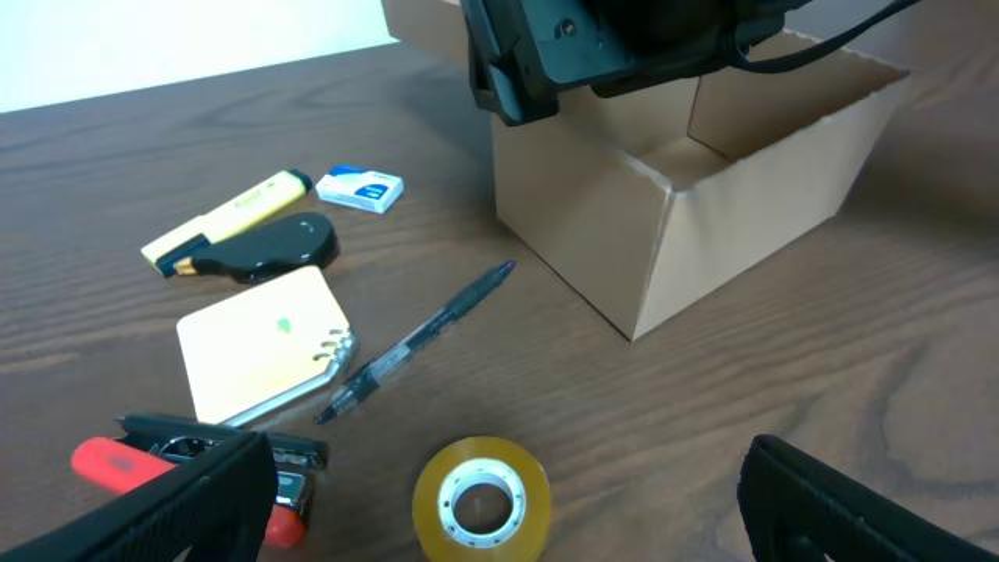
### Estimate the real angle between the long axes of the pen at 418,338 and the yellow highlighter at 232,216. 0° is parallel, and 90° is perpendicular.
2°

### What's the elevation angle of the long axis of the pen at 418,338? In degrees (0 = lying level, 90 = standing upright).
2°

